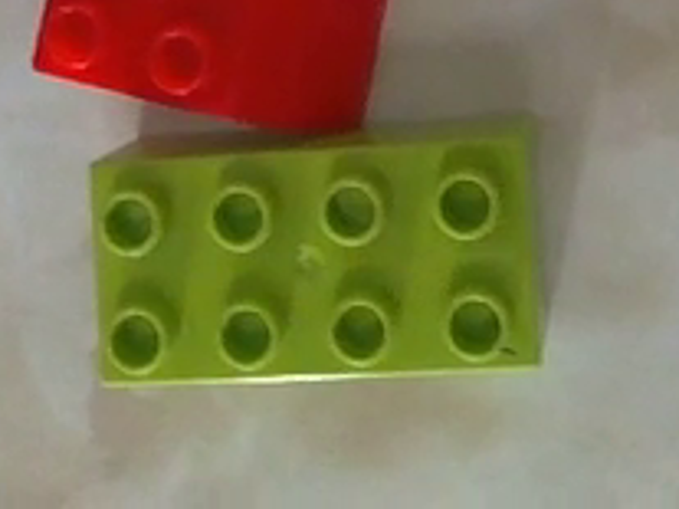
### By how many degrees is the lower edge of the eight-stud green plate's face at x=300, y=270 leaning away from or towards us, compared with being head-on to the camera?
Away by 12 degrees.

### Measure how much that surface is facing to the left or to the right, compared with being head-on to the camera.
Left by 14 degrees.

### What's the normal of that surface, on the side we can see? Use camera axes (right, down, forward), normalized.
(-0.21, 0.20, -0.96)

